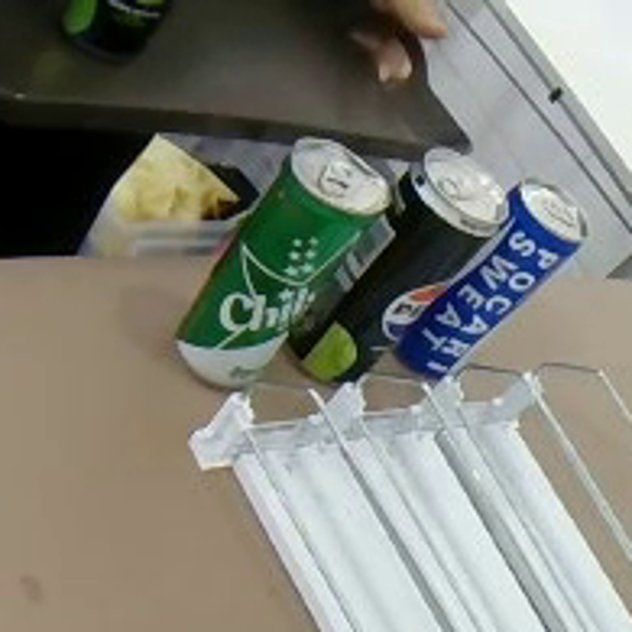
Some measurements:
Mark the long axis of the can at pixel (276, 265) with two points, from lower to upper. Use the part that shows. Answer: (200, 377) and (356, 156)
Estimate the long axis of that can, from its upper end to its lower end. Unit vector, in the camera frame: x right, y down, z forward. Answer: x=-0.49, y=0.67, z=0.56
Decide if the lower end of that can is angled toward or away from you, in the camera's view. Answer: Away.
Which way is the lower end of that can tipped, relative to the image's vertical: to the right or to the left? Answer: Left.
